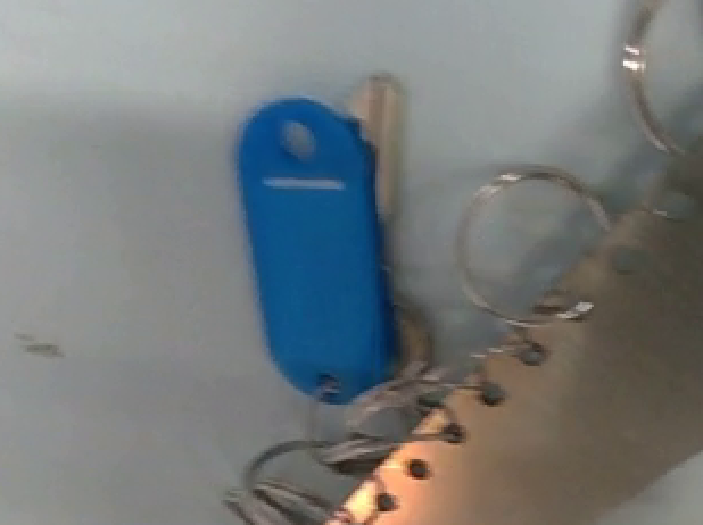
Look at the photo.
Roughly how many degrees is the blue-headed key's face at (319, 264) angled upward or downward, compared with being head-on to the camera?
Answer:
23 deg downward
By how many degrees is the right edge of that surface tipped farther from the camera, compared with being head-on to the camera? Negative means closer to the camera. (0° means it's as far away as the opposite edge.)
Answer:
-22
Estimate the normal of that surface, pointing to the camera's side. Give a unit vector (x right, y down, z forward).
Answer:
[-0.33, 0.37, -0.87]
